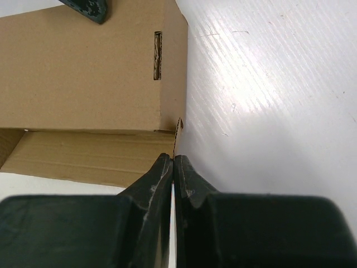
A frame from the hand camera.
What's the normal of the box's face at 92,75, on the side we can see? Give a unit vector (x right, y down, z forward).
x=-0.31, y=-0.02, z=-0.95
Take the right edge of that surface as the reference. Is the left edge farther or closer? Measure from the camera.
farther
